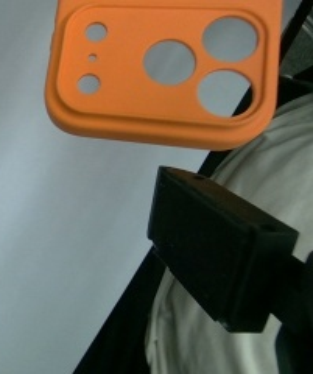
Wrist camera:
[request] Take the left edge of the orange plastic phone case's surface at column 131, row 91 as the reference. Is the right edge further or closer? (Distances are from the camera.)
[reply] further
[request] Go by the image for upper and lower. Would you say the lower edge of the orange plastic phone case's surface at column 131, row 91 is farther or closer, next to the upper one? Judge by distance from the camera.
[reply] closer
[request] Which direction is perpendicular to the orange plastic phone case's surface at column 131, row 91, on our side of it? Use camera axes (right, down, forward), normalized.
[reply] x=0.23, y=-0.14, z=-0.96
